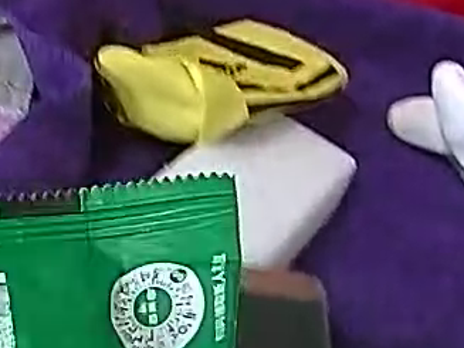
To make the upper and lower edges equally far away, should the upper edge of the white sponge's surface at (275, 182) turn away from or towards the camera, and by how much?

turn it towards the camera by 47 degrees

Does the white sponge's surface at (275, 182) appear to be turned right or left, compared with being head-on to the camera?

right

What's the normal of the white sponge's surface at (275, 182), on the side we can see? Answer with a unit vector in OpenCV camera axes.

x=0.32, y=-0.69, z=-0.65

